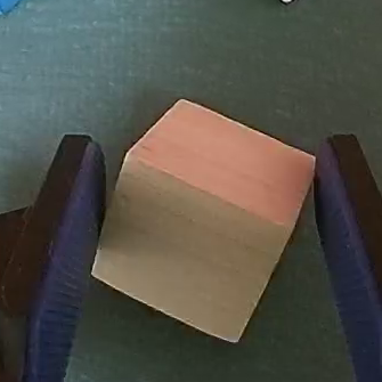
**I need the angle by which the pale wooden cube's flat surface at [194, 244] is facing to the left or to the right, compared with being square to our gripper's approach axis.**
20° left

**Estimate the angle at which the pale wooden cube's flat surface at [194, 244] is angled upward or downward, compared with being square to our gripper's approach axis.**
1° down

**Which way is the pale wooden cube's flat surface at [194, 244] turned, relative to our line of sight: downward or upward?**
Down

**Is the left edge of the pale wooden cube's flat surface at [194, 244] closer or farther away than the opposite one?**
Farther away

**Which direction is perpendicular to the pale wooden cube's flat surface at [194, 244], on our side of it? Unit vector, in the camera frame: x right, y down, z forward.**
[-0.36, 0.53, -0.77]

